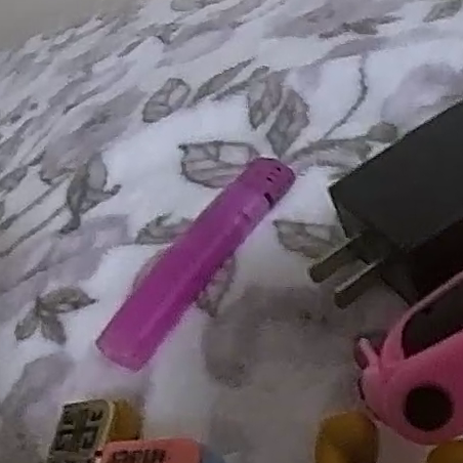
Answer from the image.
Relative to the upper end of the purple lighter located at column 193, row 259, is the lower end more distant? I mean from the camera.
no
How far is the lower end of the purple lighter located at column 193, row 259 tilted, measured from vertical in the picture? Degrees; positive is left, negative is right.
40
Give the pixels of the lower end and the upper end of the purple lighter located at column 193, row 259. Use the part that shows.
column 113, row 365 and column 283, row 160
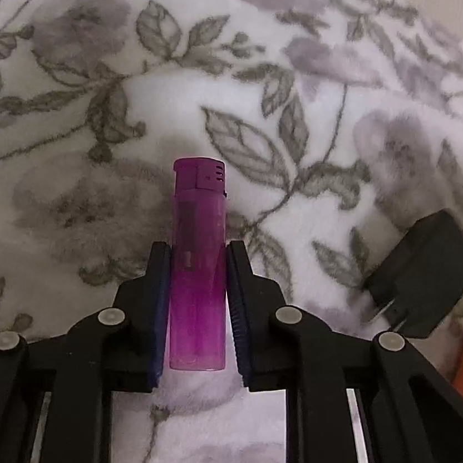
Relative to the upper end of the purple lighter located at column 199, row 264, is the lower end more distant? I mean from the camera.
no
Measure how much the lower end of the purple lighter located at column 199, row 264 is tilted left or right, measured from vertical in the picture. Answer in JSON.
{"direction": "left", "degrees": 1}
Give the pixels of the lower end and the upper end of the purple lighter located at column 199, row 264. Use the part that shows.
column 197, row 371 and column 200, row 157
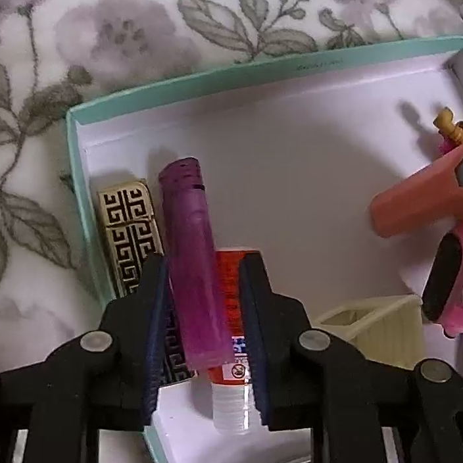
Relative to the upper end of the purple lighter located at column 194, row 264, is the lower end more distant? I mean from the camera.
no
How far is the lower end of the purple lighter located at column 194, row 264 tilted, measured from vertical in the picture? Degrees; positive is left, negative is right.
-9
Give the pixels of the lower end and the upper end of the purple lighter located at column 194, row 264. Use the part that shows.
column 211, row 369 and column 178, row 159
